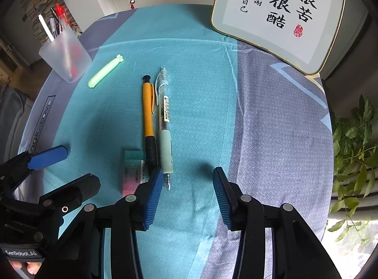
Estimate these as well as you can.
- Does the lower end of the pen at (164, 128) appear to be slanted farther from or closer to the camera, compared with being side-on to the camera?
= Closer
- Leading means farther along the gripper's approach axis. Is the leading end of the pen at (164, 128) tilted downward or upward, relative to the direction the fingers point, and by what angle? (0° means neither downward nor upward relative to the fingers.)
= 56 degrees up
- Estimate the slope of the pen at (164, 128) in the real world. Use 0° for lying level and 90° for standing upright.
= 0 degrees
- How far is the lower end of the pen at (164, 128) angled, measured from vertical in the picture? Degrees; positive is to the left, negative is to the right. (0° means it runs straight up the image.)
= -3
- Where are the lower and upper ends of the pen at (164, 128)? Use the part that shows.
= (169, 190) and (161, 66)
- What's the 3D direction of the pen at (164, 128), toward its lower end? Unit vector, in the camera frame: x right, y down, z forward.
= x=0.12, y=0.95, z=-0.29
